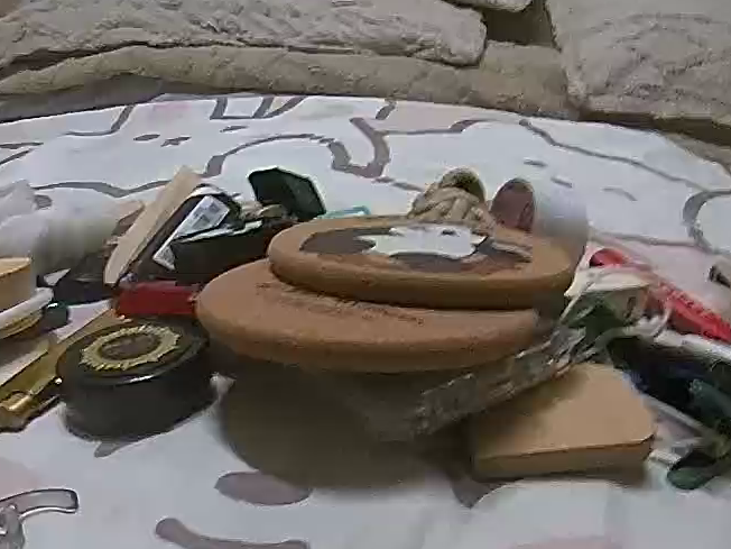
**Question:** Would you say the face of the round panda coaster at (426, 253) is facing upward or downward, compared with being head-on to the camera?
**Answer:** upward

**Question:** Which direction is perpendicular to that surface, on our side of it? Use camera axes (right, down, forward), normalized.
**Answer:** (0.00, -0.96, -0.27)

